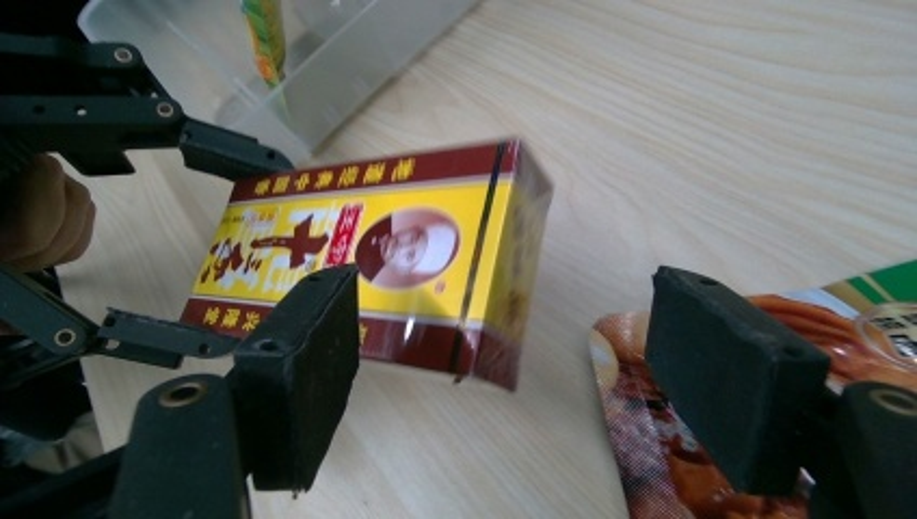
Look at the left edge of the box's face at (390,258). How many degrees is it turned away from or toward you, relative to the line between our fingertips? away by 30°
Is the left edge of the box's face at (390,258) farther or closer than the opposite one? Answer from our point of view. farther
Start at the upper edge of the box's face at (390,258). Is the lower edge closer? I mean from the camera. yes
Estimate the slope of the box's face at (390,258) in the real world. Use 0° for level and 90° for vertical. 12°
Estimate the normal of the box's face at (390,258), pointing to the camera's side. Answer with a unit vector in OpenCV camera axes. x=-0.49, y=-0.36, z=-0.79
